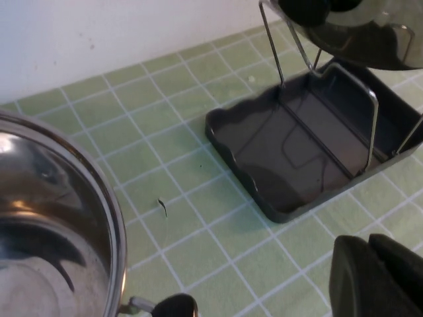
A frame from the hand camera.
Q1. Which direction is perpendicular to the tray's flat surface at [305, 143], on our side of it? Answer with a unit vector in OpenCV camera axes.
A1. (0.09, -0.59, -0.80)

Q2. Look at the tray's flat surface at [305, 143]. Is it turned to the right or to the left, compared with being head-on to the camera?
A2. right

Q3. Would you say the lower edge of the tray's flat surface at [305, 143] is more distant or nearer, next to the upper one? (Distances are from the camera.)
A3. nearer

